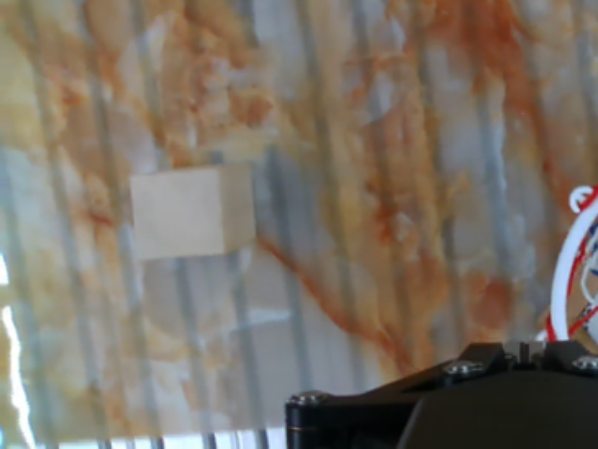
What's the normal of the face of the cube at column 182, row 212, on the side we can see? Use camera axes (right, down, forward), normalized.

[-0.31, 0.19, -0.93]

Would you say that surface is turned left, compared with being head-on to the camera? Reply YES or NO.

YES

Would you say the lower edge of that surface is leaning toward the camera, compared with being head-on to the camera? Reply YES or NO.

NO

